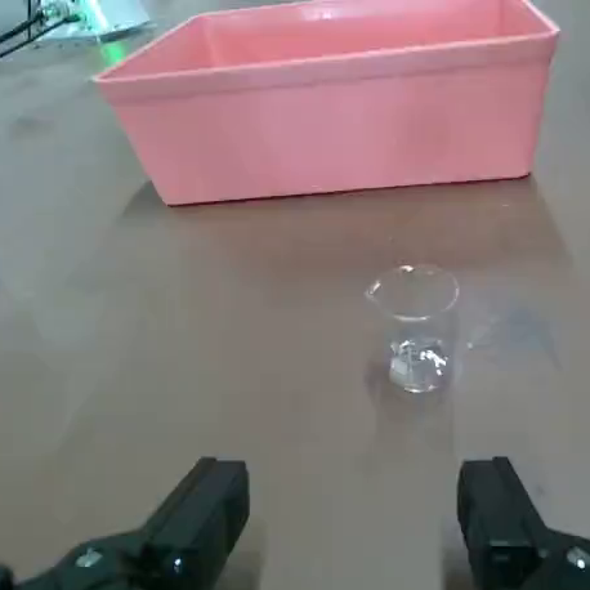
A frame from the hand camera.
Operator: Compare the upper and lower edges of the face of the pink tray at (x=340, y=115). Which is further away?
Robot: lower
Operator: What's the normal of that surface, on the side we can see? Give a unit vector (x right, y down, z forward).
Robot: (-0.14, 0.70, -0.70)
